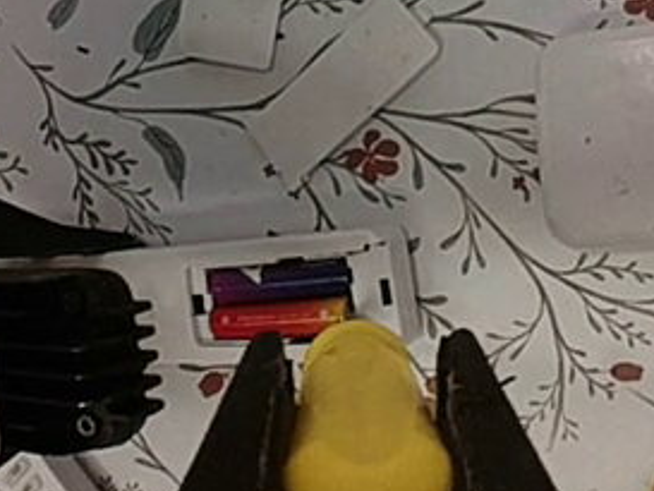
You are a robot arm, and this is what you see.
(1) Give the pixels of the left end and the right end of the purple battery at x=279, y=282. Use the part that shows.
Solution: x=207, y=289 and x=351, y=274
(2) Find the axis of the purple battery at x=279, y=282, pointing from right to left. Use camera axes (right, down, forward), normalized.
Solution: x=-0.92, y=0.13, z=0.36
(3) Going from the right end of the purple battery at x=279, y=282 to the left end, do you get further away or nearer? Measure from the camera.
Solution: Further away.
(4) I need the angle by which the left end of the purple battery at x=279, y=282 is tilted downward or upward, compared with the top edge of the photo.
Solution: 6° downward.
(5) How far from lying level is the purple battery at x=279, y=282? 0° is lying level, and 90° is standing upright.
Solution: 5°.
